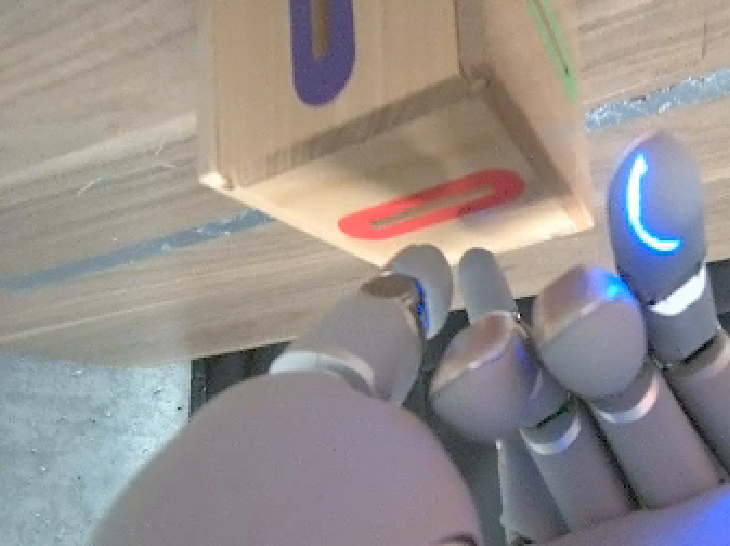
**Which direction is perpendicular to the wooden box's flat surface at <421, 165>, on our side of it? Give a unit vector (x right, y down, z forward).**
[0.04, 0.93, -0.35]

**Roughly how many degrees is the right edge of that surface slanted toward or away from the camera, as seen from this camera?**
Away from the camera by 5 deg

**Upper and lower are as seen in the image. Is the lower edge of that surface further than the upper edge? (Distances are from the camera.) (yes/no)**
Yes

